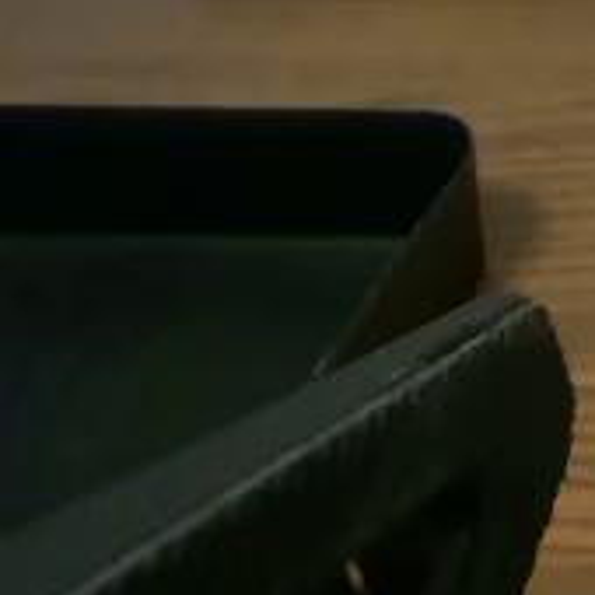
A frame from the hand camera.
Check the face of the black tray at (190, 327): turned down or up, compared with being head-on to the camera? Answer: up
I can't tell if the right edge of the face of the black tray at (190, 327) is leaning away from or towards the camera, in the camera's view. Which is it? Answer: towards
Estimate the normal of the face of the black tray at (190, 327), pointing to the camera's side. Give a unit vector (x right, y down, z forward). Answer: x=-0.34, y=-0.70, z=-0.63
